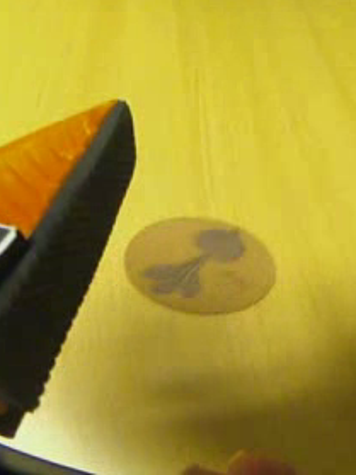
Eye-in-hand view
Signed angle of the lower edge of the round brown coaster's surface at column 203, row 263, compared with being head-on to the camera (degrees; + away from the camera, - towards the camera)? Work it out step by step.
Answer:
Normal (right, down, forward): (0.11, -0.49, -0.86)
Result: -27
